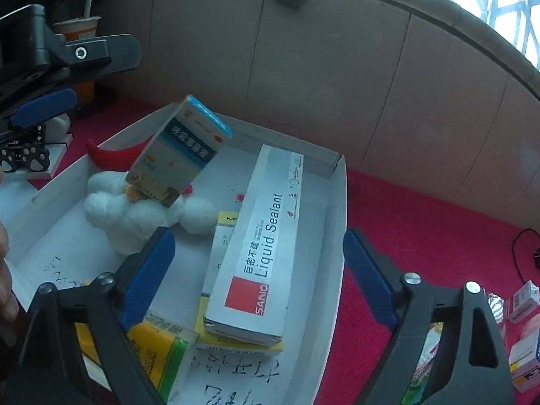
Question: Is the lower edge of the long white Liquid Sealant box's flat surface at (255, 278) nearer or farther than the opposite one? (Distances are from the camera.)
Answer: nearer

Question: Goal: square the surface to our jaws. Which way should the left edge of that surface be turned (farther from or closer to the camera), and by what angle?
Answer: turn it farther from the camera by 10°

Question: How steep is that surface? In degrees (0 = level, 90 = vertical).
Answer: 1°

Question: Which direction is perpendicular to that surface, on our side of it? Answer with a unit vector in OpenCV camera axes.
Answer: [0.21, -0.71, -0.67]

